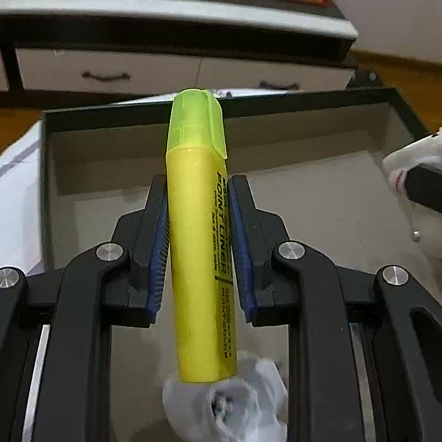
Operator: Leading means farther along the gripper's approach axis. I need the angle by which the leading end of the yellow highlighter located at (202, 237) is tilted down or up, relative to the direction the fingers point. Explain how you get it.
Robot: Ends: upper (195, 88); lower (209, 383)
Axis, lower to upper (right, down, forward): x=-0.07, y=-0.98, z=0.17
Fingers: x=-0.08, y=-0.59, z=0.81
Result: 44 degrees up.
